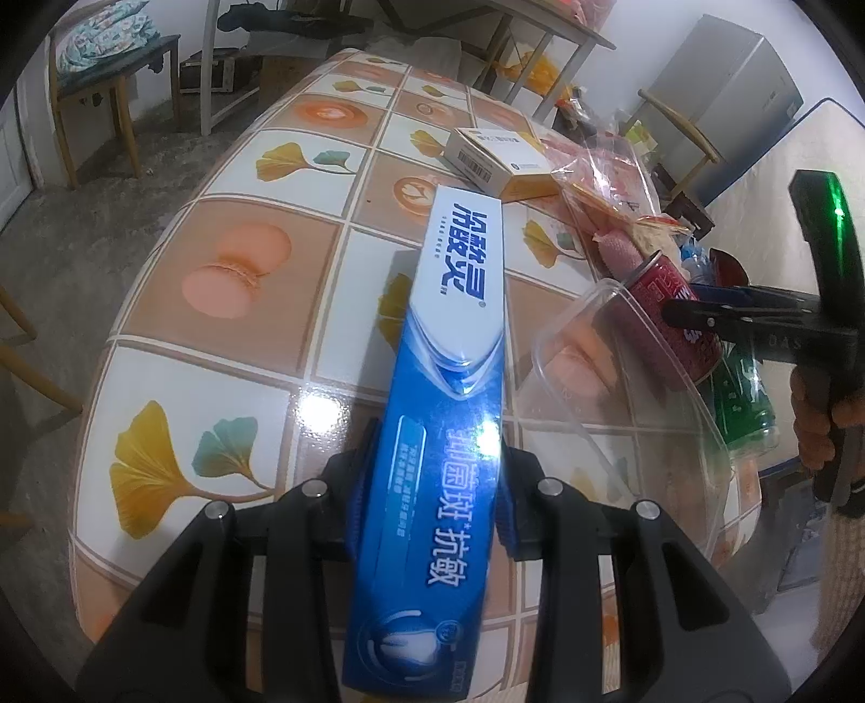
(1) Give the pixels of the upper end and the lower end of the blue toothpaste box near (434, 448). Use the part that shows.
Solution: (476, 190) and (384, 696)
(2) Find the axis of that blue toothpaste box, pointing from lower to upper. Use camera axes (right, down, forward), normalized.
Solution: x=0.17, y=-0.81, z=0.56
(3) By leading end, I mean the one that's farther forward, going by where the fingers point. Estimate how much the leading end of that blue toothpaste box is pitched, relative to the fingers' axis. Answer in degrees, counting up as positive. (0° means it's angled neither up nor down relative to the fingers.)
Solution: 39
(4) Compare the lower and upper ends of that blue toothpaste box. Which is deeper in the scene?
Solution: Upper
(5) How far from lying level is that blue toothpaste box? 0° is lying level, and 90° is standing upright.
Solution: 2 degrees
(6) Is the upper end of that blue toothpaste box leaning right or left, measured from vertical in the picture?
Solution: Right
